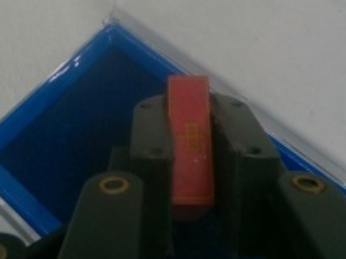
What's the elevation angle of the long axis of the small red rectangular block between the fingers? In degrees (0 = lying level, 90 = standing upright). 1°
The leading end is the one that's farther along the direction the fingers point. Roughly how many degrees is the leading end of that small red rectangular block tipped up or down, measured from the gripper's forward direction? Up by 47°
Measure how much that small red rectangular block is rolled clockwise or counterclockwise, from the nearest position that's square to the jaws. Counterclockwise by 4°
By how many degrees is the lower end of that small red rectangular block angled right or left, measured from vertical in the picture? Right by 5°
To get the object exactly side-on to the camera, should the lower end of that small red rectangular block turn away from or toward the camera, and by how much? Turn it away from the camera by 19°
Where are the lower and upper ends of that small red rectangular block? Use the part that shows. (198,220) and (185,76)
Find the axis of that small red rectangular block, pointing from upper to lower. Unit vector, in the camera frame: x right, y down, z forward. (0.06, 0.93, -0.36)
